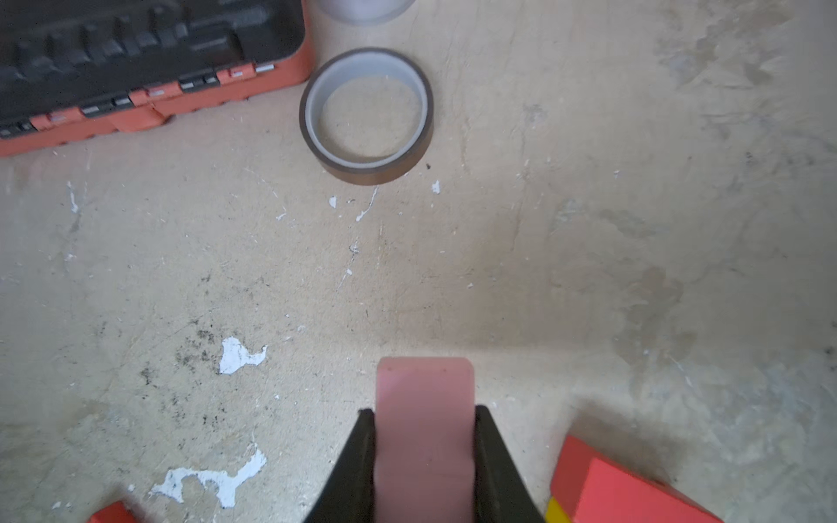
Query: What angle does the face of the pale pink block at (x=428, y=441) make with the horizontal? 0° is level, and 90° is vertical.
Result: 4 degrees
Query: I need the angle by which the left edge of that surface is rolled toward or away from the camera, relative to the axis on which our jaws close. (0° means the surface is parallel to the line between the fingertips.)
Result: 1 degree away from the camera
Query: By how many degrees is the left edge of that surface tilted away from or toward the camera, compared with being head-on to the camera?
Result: 2 degrees toward the camera
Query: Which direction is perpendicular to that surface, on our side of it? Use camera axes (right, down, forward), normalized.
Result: x=0.00, y=-0.24, z=-0.97
